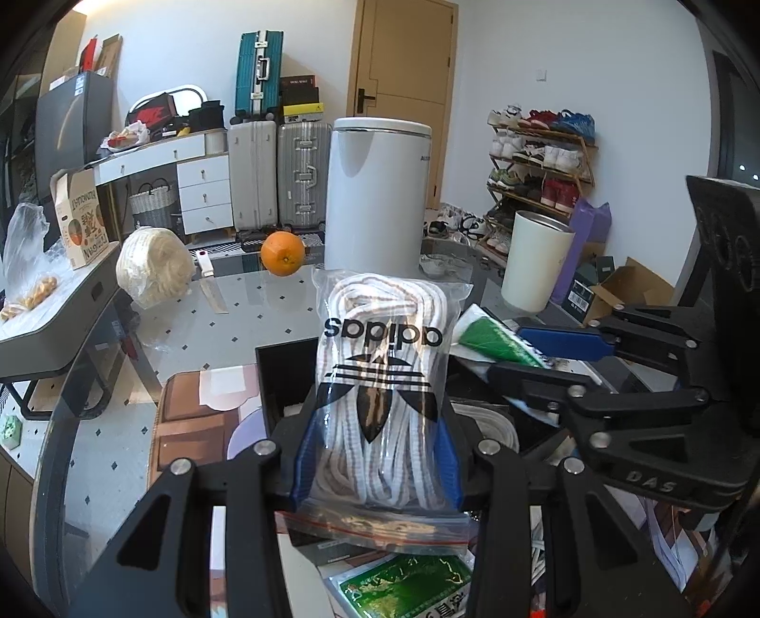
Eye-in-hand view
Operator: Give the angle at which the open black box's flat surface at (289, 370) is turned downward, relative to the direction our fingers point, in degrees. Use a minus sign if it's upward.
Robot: 3
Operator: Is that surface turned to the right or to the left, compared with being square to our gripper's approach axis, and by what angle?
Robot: 24 deg right
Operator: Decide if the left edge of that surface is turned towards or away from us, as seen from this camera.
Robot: Towards
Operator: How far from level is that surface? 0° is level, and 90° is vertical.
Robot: 75 deg
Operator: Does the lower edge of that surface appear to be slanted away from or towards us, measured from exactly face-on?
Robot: Away
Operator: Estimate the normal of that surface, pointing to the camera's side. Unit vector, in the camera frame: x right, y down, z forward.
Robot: [0.42, 0.27, -0.86]
